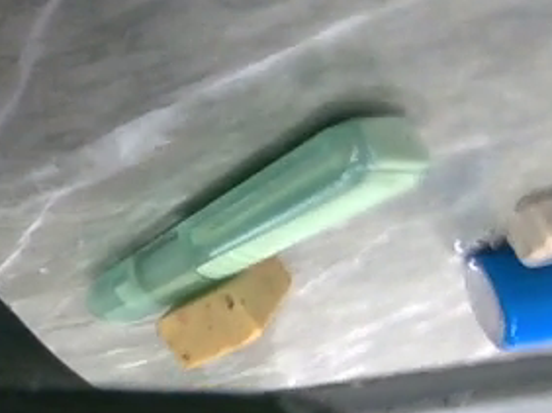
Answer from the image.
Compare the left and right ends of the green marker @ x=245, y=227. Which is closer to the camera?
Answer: The right end
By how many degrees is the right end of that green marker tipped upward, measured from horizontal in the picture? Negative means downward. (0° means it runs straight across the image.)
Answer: 30
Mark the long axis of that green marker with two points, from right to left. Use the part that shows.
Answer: x=414, y=129 and x=93, y=315
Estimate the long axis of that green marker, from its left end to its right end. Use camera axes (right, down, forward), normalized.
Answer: x=0.70, y=-0.45, z=-0.55
